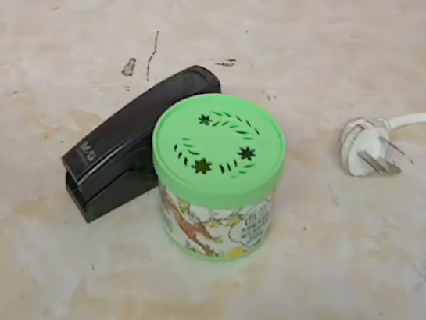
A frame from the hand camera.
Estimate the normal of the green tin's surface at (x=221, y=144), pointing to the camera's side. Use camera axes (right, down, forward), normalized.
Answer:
[0.03, -0.68, -0.73]
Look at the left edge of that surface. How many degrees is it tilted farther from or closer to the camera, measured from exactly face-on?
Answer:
Closer by 3 degrees.
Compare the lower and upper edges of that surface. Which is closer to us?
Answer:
Lower.
